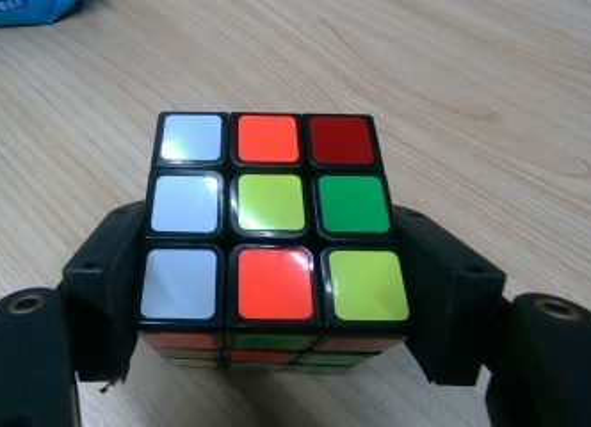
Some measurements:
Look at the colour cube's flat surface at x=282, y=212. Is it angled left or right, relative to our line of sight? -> Right
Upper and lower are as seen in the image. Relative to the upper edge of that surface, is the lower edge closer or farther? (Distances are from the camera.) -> Closer
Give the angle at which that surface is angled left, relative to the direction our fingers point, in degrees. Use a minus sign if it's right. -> 1
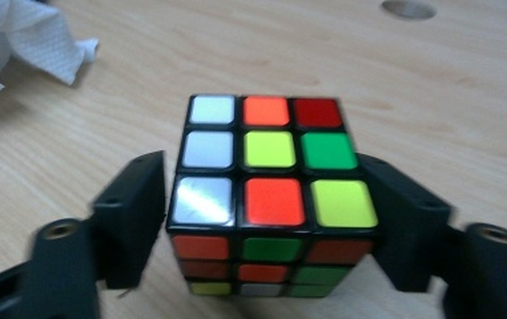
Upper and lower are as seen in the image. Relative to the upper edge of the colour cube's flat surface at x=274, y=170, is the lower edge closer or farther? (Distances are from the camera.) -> Closer
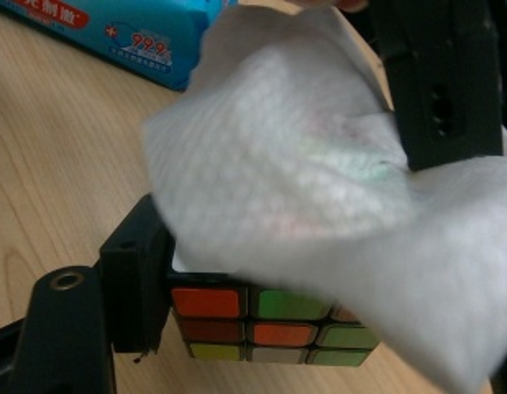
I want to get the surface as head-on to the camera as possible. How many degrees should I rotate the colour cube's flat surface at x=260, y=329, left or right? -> Turn it right by 1 deg
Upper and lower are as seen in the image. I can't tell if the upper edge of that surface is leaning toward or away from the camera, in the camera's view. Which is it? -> Toward the camera
